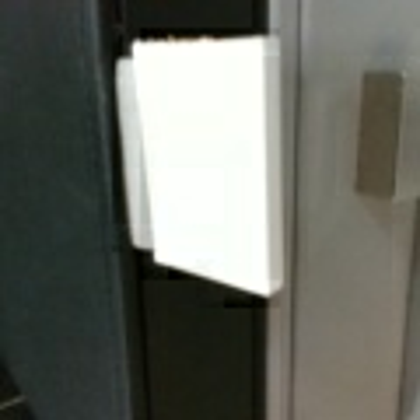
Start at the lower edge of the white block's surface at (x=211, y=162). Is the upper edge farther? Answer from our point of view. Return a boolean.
false

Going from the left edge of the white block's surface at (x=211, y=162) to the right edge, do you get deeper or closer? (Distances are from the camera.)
closer

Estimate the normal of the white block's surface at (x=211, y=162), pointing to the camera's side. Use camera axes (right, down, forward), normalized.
[-0.67, 0.24, -0.71]

